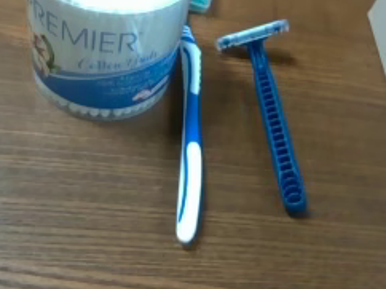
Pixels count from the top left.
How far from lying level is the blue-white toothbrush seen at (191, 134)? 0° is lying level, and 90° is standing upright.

2 degrees.

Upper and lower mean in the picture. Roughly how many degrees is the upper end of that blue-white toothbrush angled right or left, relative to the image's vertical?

Right by 1 degree.

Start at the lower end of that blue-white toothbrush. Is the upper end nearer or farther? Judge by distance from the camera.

Farther.

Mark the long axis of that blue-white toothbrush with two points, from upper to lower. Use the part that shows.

(192, 26) and (190, 245)

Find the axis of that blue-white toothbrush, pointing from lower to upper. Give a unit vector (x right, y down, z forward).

[0.01, -0.85, 0.53]

